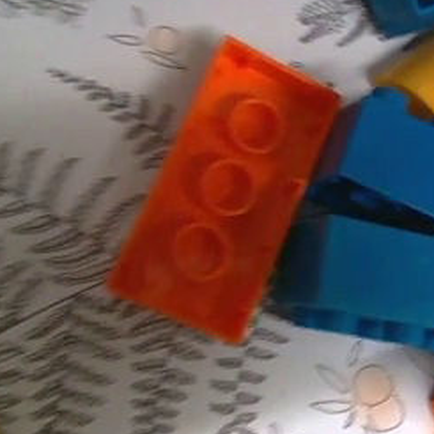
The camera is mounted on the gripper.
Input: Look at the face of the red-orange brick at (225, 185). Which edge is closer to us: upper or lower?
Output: lower
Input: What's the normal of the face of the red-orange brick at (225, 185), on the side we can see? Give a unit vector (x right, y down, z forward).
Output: x=0.14, y=-0.16, z=-0.98
